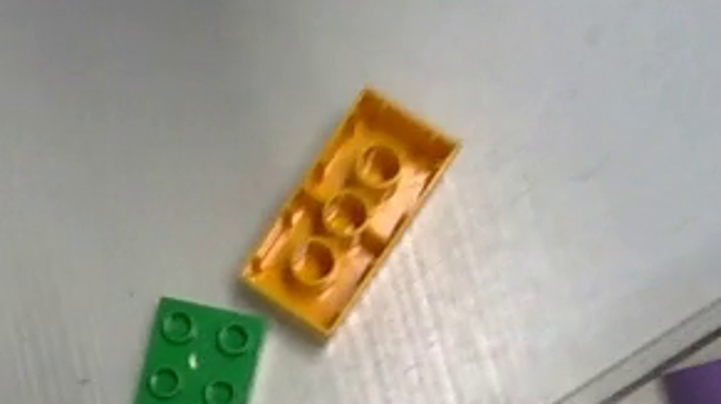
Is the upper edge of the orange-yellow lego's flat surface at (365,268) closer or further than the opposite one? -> Further
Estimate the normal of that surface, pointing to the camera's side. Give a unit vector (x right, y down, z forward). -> x=-0.08, y=-0.29, z=-0.95
